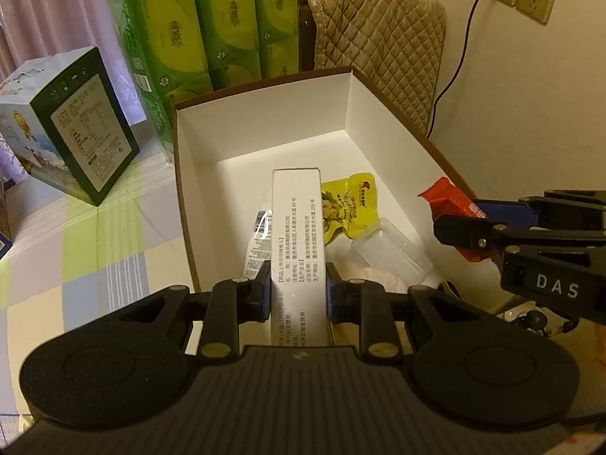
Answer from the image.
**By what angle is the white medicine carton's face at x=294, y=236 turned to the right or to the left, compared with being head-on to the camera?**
To the left by 2°.

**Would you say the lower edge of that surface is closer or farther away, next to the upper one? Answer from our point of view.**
Closer.

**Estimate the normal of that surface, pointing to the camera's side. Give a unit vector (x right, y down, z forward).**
x=-0.01, y=-0.35, z=-0.94

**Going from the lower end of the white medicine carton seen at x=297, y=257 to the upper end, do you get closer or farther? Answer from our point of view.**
Farther.

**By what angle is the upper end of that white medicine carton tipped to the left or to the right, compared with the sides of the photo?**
To the left by 1°.

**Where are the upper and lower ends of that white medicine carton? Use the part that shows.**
x=295, y=168 and x=299, y=346

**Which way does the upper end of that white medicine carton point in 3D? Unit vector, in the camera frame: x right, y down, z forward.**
x=-0.03, y=-0.94, z=0.34

